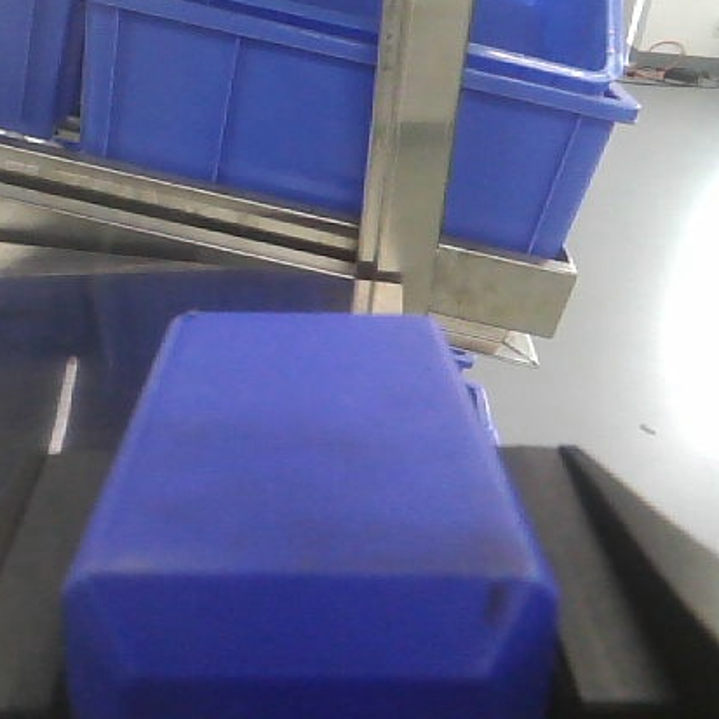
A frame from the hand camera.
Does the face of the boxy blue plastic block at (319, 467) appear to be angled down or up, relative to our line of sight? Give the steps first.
Normal (right, down, forward): x=-0.01, y=-0.89, z=-0.45
Result: up
